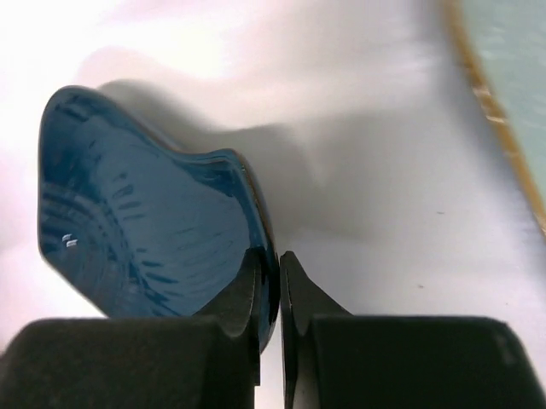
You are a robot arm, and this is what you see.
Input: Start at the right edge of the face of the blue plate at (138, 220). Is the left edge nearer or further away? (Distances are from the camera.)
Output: further away
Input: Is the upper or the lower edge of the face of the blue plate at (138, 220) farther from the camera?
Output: lower
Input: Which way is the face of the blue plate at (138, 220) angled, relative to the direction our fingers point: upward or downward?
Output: up
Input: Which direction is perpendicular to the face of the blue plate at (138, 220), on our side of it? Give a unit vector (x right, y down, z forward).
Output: (-0.43, 0.24, -0.87)
